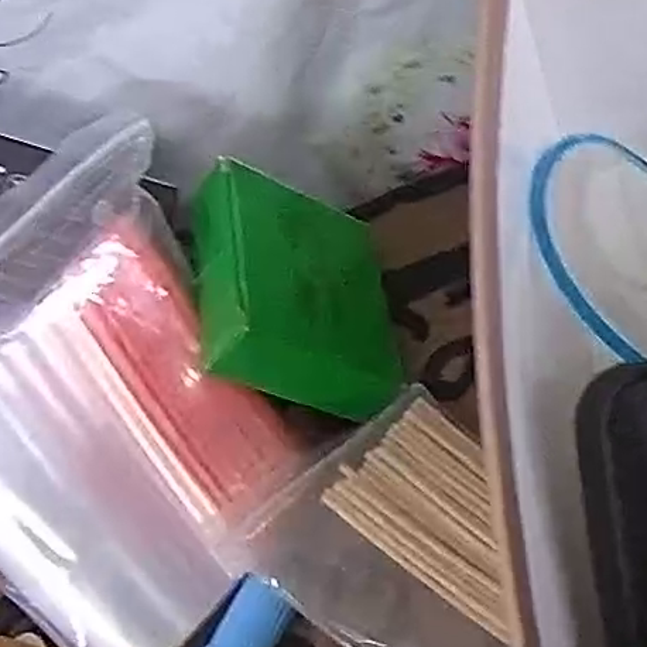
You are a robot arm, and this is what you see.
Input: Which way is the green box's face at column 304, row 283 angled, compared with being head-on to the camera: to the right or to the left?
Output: right
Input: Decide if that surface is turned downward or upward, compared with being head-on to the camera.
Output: up
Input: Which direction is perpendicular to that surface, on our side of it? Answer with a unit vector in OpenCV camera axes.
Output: (0.62, -0.56, -0.55)
